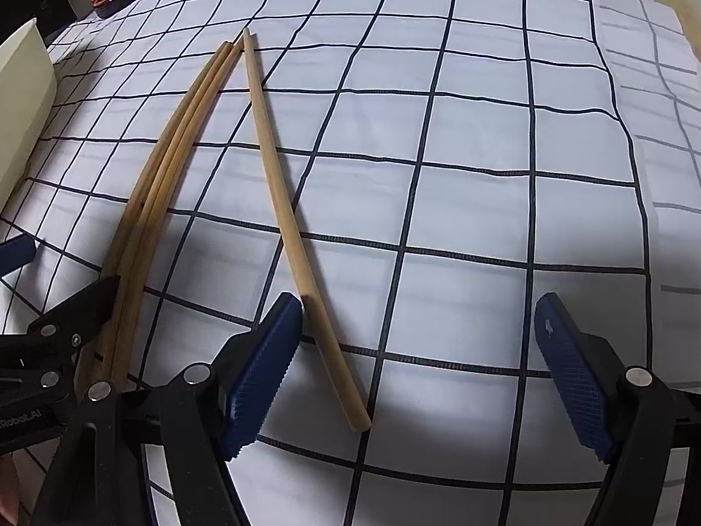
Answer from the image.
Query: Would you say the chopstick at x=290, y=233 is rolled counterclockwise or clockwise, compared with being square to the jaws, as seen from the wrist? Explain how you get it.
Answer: Ends: upper x=245, y=28; lower x=363, y=431
Axis, lower to upper (right, down, forward): (-0.33, -0.84, 0.42)
Fingers: (0.17, -0.38, 0.91)
Result: Counterclockwise.
